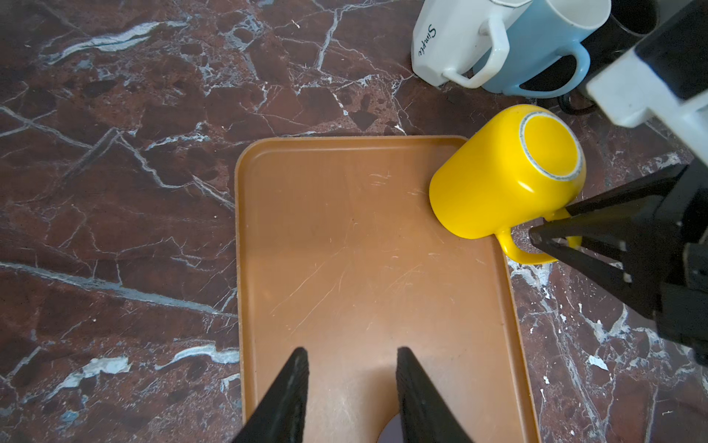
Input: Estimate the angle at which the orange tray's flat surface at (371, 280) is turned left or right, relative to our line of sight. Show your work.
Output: Normal (right, down, forward): [0.20, -0.17, -0.96]
Result: 15 degrees right
